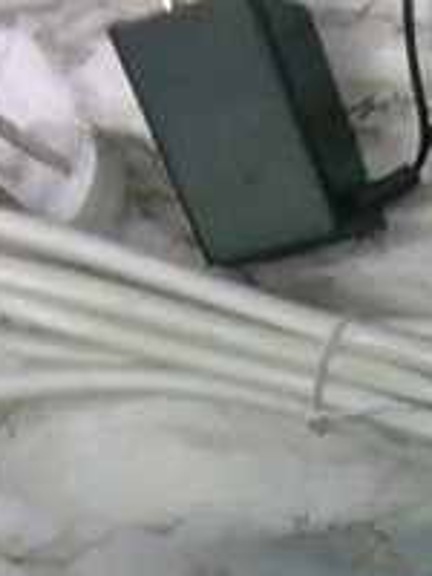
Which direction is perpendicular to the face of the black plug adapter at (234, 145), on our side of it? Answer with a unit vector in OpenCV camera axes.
(-0.50, 0.11, -0.86)
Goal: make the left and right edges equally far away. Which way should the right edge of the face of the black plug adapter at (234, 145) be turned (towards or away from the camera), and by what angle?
Turn it 29° away from the camera
